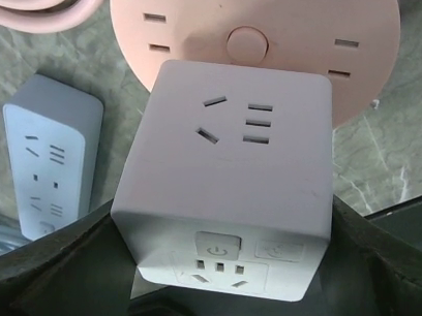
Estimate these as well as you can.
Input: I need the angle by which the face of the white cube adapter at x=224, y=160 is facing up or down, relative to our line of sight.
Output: up by 33 degrees
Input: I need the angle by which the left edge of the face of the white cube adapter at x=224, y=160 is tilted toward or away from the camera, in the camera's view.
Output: away from the camera by 1 degree
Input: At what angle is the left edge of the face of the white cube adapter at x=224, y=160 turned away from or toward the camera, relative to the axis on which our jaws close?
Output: toward the camera by 1 degree
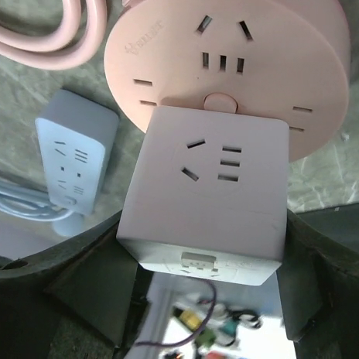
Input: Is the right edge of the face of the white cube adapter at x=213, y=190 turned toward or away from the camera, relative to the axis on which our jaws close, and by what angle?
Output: away from the camera by 1 degree
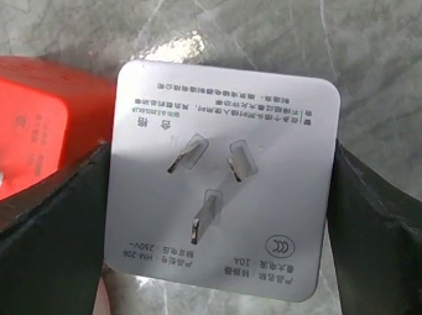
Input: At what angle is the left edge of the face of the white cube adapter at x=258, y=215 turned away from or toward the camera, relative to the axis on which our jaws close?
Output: away from the camera by 7 degrees
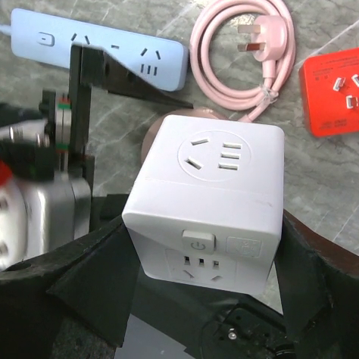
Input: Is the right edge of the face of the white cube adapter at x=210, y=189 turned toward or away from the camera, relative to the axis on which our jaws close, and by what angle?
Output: 0 degrees
